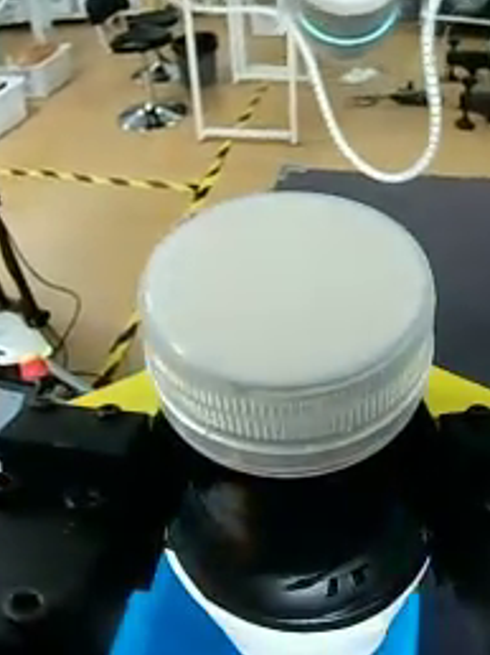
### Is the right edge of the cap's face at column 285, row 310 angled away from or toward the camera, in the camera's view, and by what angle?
3 degrees toward the camera

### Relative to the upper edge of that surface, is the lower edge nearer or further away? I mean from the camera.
Nearer

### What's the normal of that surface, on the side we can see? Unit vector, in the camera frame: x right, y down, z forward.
(-0.10, -0.55, -0.83)

